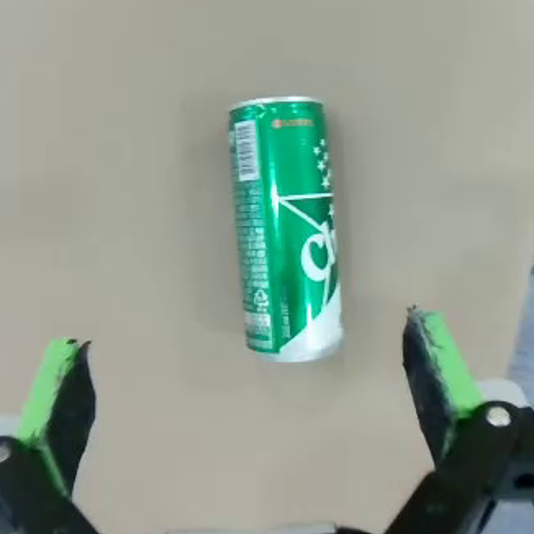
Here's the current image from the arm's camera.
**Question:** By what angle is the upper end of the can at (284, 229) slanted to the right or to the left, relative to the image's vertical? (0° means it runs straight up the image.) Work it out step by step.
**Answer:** Ends: upper (273, 97); lower (294, 361)
Result: 4° to the left

